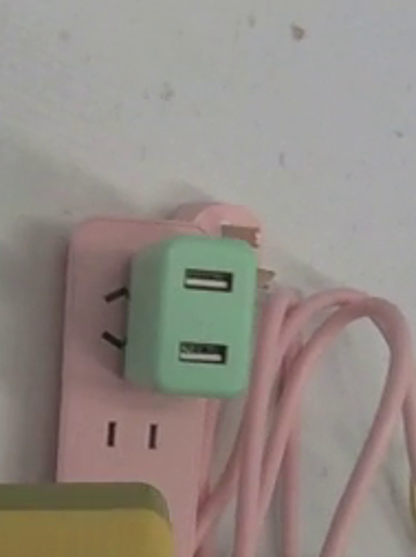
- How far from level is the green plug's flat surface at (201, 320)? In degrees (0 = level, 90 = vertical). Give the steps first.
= Normal (right, down, forward): x=0.33, y=0.04, z=-0.94
Up: x=0.67, y=-0.02, z=-0.74
Result: 23 degrees
